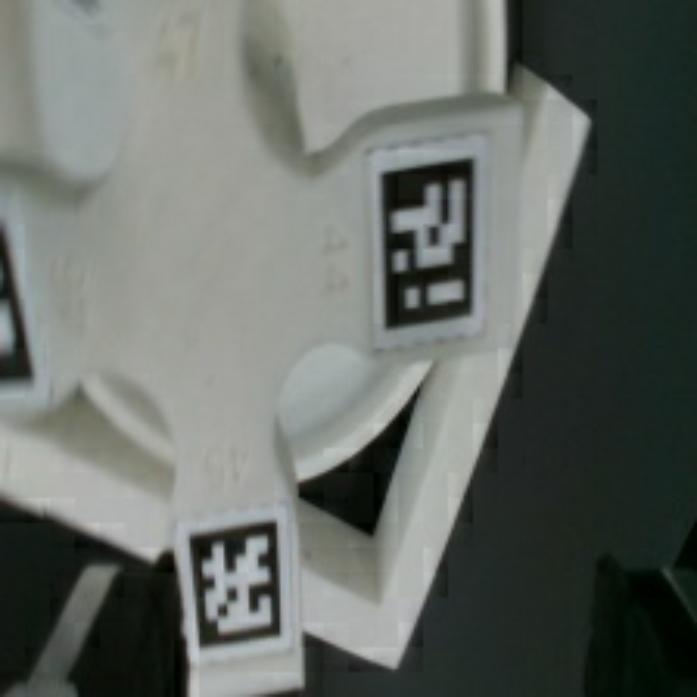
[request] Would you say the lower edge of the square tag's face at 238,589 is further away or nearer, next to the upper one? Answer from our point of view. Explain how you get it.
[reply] Normal (right, down, forward): [0.13, 0.43, -0.89]
Result: further away
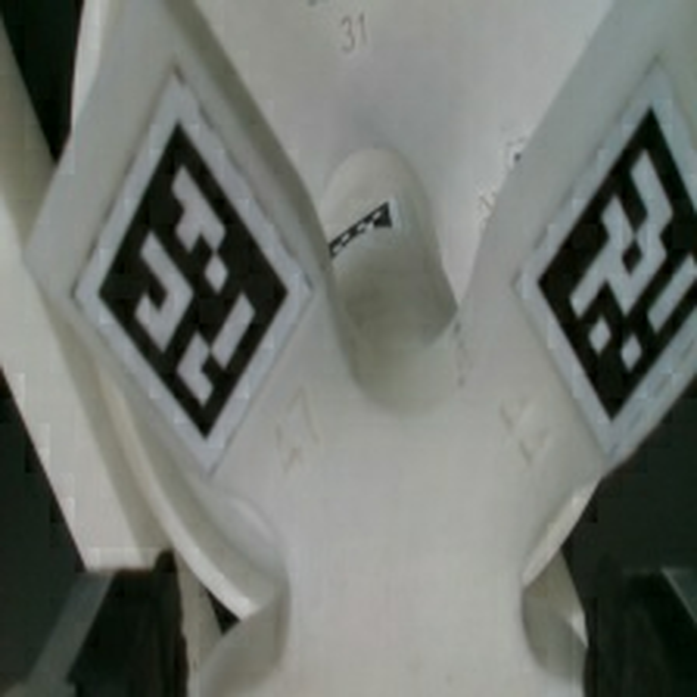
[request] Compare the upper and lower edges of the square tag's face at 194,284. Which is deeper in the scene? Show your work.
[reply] Normal (right, down, forward): [-0.01, 0.36, -0.93]
Result: lower
